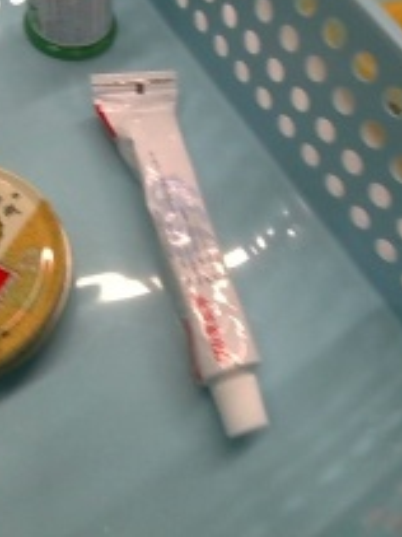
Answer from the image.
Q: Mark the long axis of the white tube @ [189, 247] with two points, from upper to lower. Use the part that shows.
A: [125, 65] and [254, 431]
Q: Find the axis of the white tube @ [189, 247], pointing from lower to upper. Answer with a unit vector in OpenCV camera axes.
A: x=-0.31, y=-0.87, z=0.38
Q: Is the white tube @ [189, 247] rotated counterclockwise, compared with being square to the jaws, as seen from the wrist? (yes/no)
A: yes
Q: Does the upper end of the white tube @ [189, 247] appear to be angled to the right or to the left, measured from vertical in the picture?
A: to the left
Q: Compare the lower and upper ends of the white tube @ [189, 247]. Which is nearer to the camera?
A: the lower end
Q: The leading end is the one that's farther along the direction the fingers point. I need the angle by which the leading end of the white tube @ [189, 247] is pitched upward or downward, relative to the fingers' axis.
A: 46° upward
